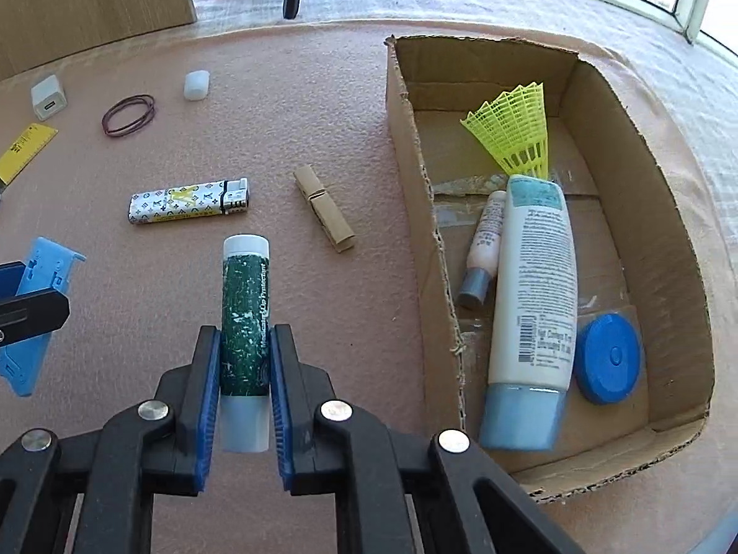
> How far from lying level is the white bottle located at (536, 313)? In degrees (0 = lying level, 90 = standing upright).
3 degrees.
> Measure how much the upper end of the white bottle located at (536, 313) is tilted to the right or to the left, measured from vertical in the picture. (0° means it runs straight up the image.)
4 degrees right.
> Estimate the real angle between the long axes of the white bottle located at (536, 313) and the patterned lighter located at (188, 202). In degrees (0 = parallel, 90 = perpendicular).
70 degrees.
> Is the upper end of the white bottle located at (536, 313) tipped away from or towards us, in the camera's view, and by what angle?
21 degrees away.
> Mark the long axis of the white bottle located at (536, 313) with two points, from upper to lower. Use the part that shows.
(532, 174) and (515, 451)
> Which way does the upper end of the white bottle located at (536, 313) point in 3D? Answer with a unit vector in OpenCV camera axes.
(0.19, -0.91, 0.37)
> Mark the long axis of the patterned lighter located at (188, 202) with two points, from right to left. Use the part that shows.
(249, 194) and (127, 211)
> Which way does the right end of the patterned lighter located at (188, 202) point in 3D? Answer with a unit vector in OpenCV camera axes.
(0.98, -0.10, 0.14)
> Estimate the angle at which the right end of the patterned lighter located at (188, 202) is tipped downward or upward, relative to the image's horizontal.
8 degrees up.
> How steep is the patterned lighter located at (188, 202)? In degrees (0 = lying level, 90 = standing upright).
0 degrees.
